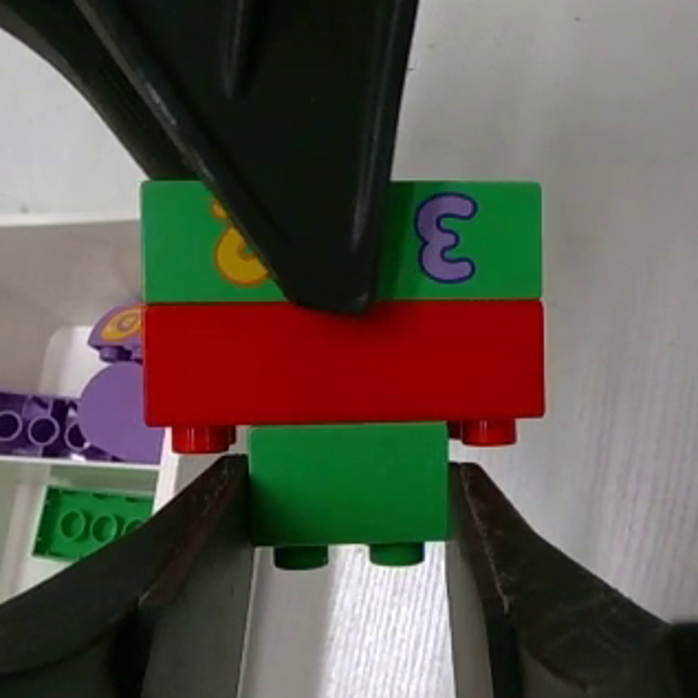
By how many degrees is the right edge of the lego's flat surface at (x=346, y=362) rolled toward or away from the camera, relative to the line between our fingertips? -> Away by 7 deg.
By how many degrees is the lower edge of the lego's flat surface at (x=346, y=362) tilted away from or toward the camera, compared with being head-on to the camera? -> Toward by 1 deg.
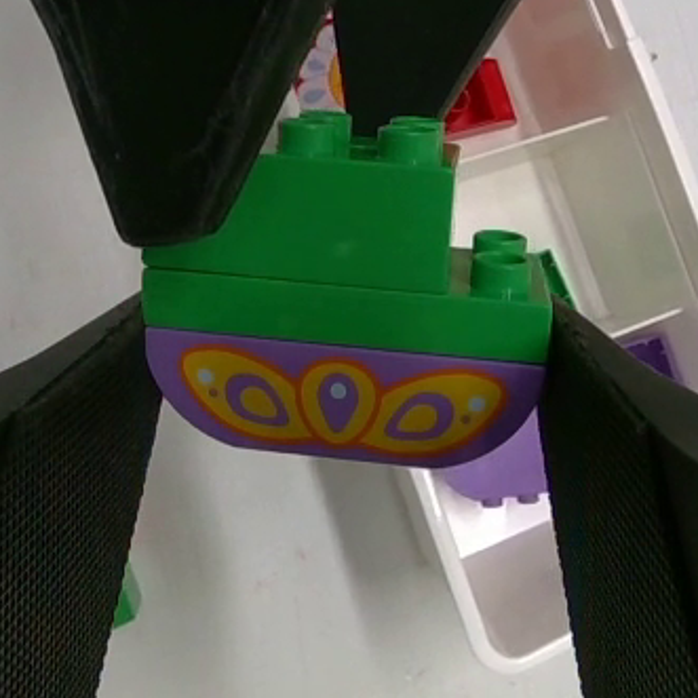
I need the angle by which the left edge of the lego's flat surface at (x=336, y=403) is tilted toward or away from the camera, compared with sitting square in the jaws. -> Away by 6 deg.
